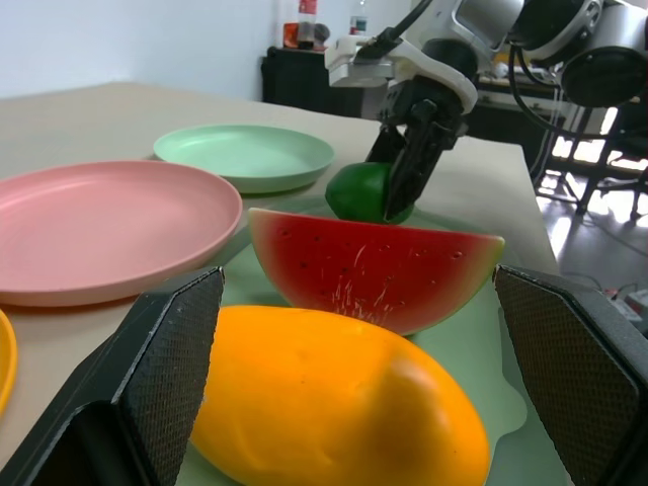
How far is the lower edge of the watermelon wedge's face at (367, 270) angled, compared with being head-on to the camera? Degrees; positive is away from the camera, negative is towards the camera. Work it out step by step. Normal (right, down, forward): (-0.19, 0.07, -0.98)
Result: 8
